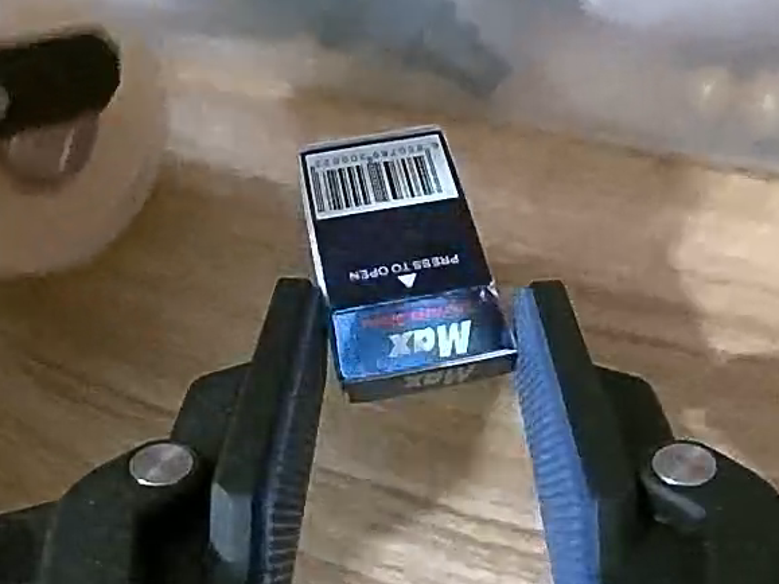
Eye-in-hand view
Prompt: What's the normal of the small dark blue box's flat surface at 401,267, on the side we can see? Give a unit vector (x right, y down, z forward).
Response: x=-0.04, y=-0.51, z=-0.86

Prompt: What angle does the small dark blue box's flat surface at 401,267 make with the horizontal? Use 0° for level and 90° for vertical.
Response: 6 degrees

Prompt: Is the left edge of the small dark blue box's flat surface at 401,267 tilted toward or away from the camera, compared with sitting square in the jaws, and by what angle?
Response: 1 degree away from the camera

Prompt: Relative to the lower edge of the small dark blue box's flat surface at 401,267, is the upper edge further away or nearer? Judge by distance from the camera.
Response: further away

